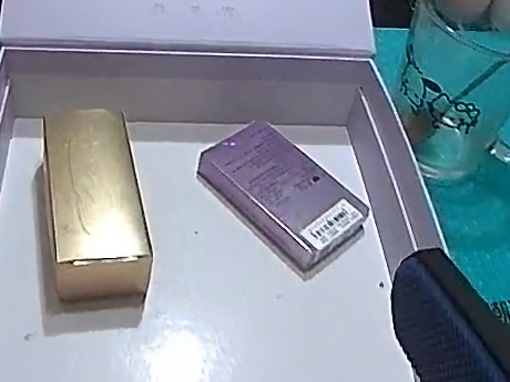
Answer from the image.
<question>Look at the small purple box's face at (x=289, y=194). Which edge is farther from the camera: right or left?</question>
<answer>right</answer>
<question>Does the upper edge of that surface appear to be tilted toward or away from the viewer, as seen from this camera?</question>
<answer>away</answer>
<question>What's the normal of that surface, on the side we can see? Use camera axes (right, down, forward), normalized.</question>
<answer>x=0.17, y=-0.65, z=-0.74</answer>
